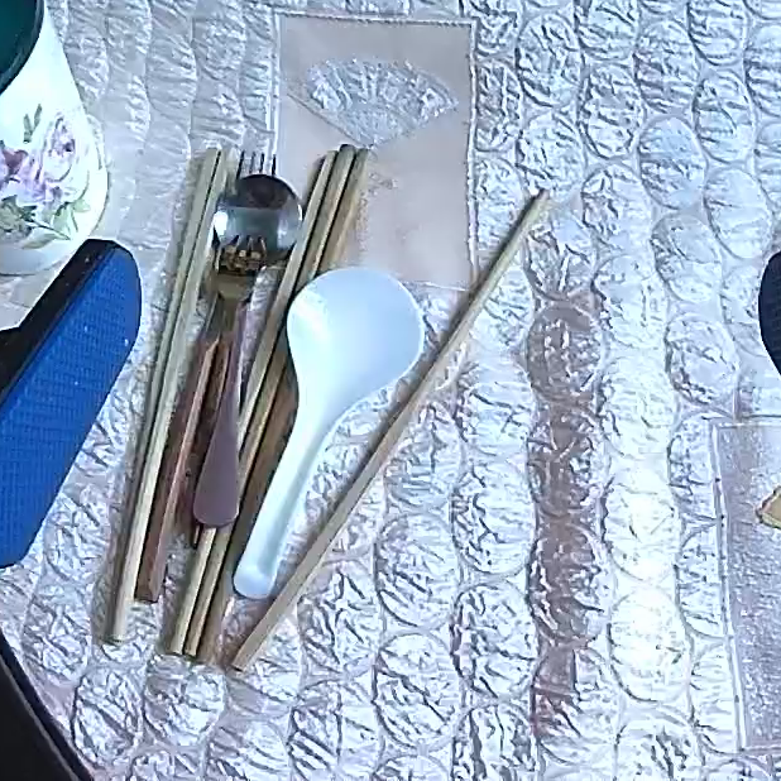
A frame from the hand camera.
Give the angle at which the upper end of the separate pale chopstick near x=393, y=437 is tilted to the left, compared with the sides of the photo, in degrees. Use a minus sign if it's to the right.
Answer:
-33
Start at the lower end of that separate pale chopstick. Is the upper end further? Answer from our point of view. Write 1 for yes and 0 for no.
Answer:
1
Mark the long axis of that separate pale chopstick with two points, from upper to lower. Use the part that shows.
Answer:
x=543, y=192 and x=231, y=668
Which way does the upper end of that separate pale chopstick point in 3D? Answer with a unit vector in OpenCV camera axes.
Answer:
x=0.52, y=-0.82, z=0.25
